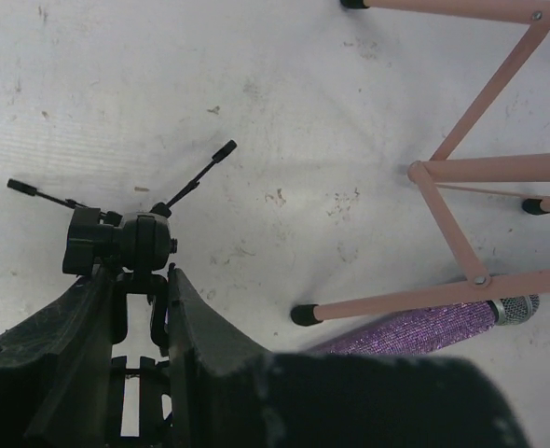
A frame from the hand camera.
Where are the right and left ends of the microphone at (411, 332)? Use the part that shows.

(543, 306) and (308, 354)

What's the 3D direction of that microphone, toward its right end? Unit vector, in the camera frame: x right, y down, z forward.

x=0.94, y=-0.19, z=0.29

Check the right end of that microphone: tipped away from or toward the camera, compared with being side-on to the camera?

away

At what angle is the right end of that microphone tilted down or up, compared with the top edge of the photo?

11° up

